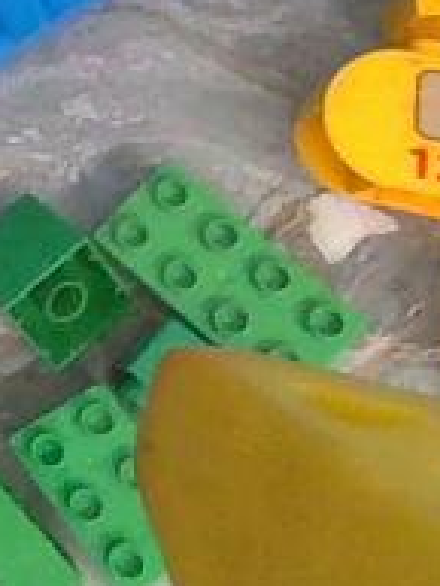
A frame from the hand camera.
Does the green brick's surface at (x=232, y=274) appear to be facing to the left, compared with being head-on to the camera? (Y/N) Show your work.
Normal (right, down, forward): (0.18, -0.03, -0.98)
Result: N

